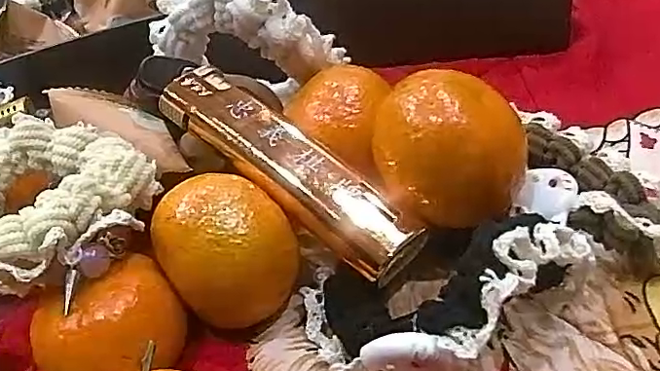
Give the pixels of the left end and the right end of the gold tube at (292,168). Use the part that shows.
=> (174,74) and (405,267)
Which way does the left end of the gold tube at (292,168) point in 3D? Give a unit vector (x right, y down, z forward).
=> [-0.71, -0.59, 0.37]
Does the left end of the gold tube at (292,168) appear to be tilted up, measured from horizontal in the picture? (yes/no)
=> yes
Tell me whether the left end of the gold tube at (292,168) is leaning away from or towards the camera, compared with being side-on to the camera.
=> away
